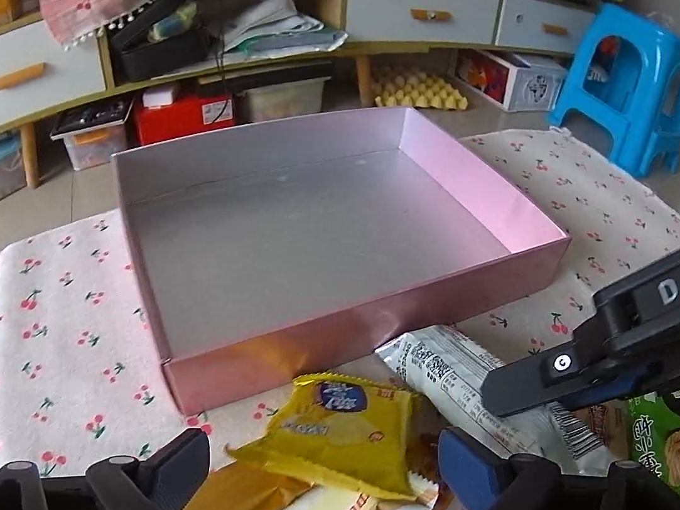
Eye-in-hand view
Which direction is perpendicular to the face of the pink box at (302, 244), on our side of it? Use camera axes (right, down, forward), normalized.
x=0.10, y=-0.74, z=-0.67
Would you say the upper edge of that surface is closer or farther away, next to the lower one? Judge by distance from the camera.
farther away
